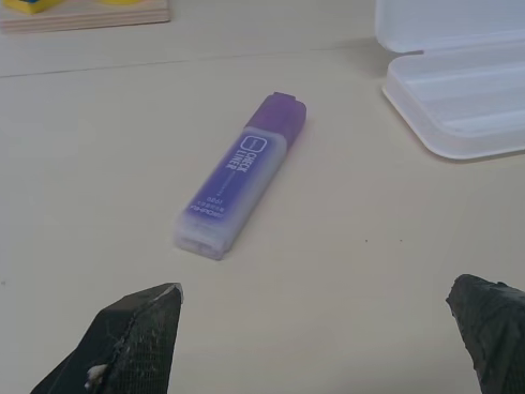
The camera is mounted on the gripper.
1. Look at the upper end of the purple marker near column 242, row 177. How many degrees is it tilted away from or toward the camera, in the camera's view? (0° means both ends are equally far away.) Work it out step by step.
Ends: upper column 293, row 96; lower column 193, row 255
Axis, lower to upper (right, down, forward): [0.38, -0.66, 0.65]
Result: Away from the camera by 44 degrees.
